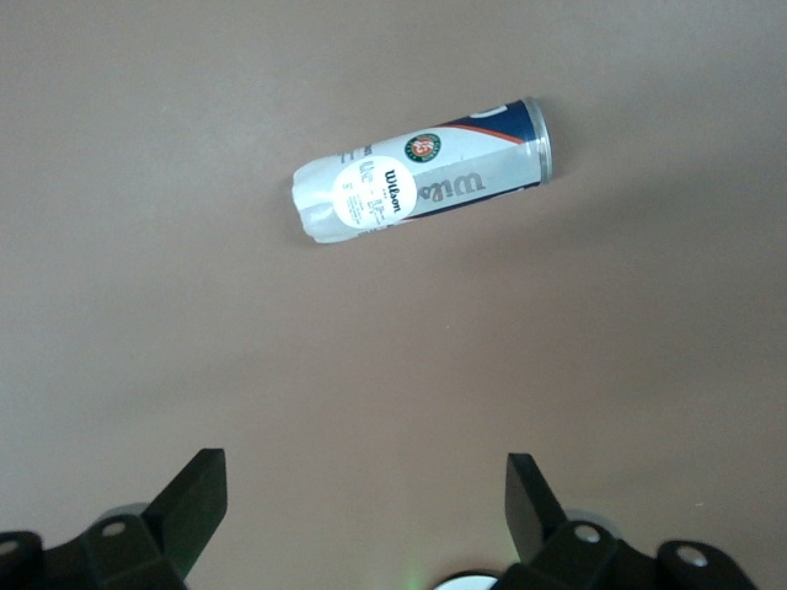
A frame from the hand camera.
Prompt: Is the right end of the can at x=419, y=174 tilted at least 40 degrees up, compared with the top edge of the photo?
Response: No.

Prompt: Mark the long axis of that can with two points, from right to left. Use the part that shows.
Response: x=548, y=135 and x=297, y=212

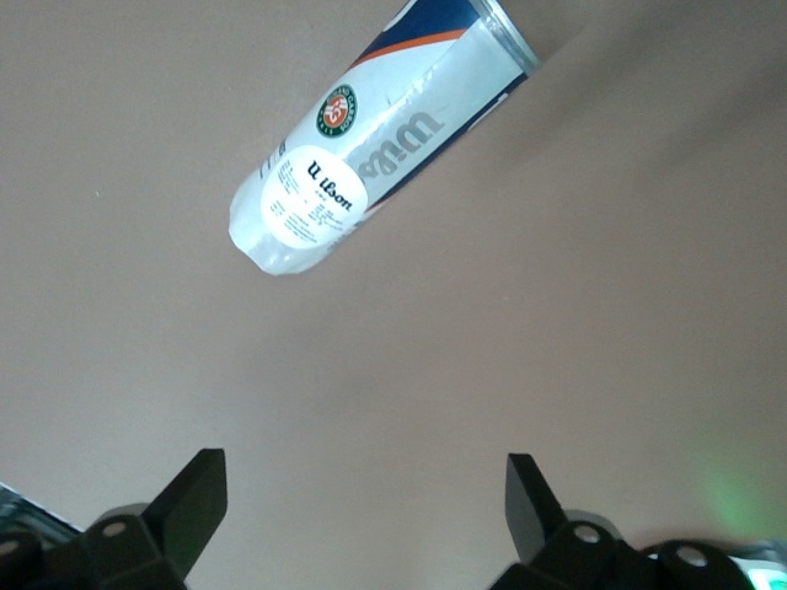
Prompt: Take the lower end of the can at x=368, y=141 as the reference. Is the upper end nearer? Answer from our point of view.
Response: Yes.

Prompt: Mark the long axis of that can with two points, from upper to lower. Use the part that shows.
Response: x=500, y=4 and x=253, y=262

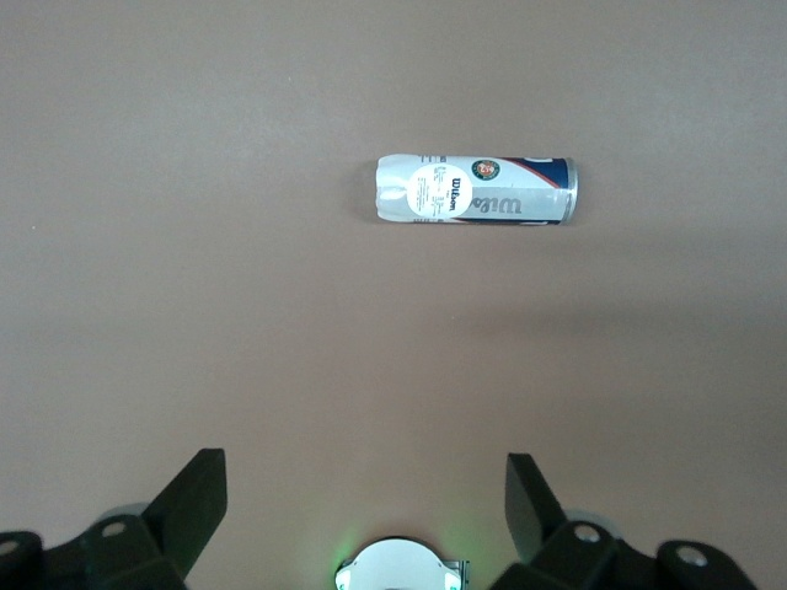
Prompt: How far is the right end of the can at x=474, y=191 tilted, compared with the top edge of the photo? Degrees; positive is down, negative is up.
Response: 1

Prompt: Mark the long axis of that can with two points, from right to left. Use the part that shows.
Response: x=577, y=193 and x=376, y=189

